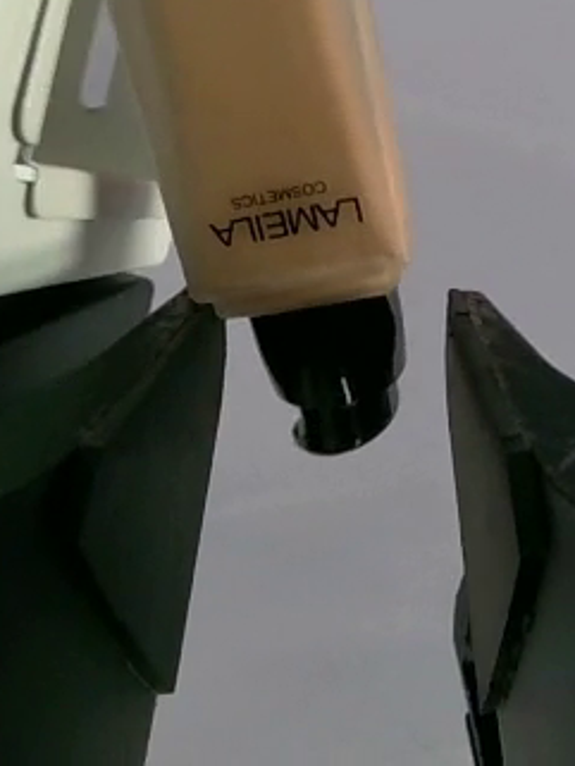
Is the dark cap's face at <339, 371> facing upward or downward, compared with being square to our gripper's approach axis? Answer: up
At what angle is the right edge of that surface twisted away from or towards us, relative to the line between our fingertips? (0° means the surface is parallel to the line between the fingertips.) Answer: away by 12°
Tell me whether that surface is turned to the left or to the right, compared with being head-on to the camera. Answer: right
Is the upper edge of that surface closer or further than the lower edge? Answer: closer
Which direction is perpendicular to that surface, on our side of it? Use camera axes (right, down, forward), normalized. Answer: x=0.12, y=0.56, z=-0.82
